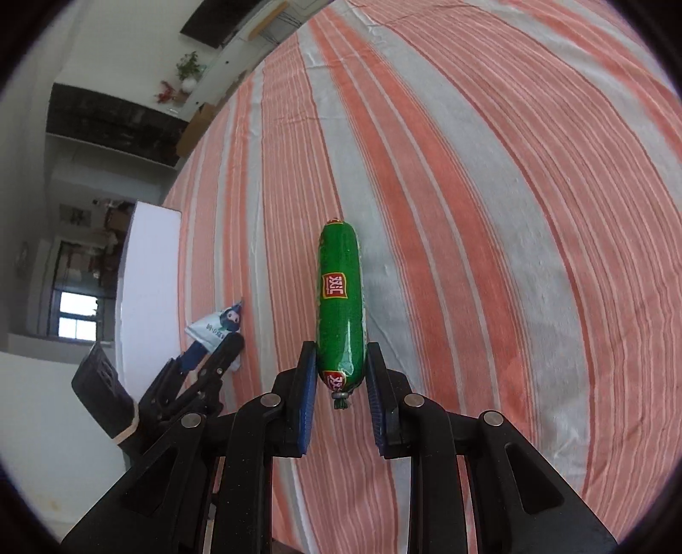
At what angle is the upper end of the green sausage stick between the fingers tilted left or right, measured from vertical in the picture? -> 2 degrees left.
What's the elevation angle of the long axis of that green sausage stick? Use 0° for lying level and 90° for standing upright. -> 13 degrees.
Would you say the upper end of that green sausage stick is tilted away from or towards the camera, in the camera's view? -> Away from the camera.
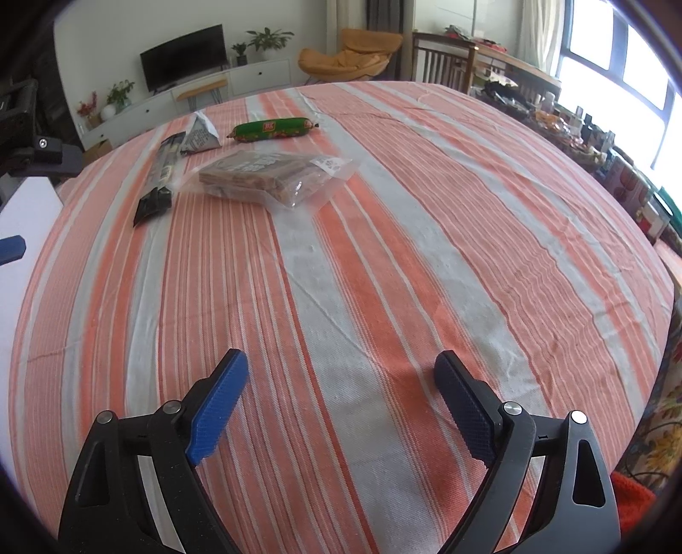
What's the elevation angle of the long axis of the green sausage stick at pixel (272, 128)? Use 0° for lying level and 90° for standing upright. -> 1 degree.
